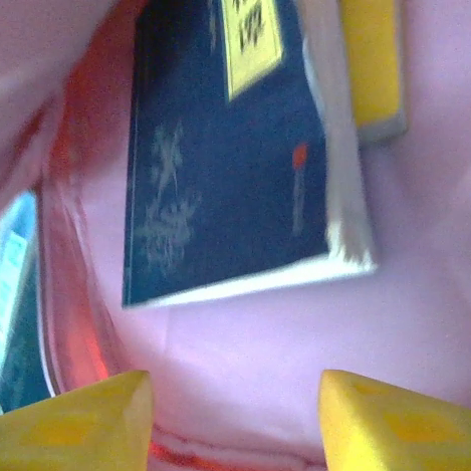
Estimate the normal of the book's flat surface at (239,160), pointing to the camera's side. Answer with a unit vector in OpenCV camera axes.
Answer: [-0.69, -0.14, -0.71]
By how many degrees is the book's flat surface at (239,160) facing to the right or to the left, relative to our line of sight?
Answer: 45° left
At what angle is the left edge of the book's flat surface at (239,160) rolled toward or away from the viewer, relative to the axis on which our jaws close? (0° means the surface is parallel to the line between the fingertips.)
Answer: 44° away
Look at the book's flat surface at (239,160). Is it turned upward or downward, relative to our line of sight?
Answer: Up
